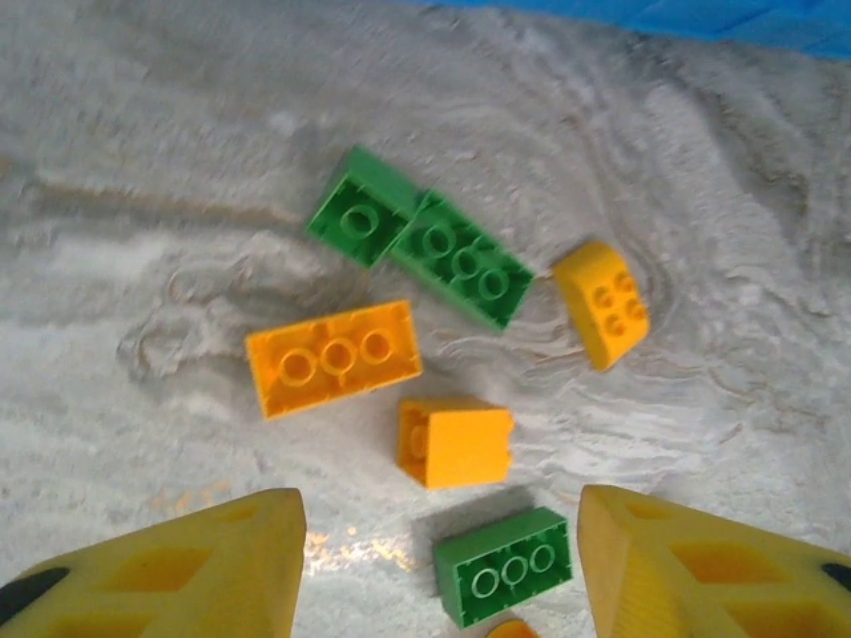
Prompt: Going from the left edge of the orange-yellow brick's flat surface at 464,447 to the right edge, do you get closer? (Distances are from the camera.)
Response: Nope

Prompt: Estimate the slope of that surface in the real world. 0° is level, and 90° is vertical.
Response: 1 degree

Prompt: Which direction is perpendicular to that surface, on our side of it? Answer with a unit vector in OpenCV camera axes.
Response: [0.41, 0.03, -0.91]

